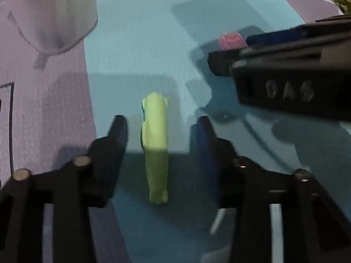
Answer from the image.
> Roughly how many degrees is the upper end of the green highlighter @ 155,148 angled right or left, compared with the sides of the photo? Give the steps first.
Ends: upper 153,92; lower 158,204
Result: 2° left
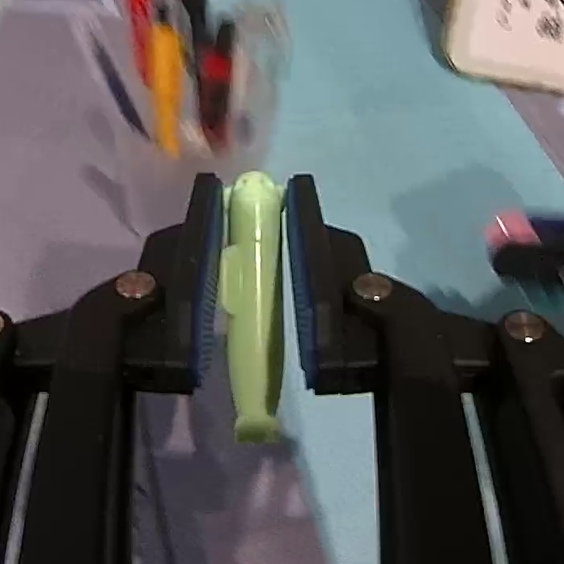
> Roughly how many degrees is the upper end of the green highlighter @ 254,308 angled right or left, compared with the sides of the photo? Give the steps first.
Ends: upper 249,172; lower 260,443
Result: 2° left
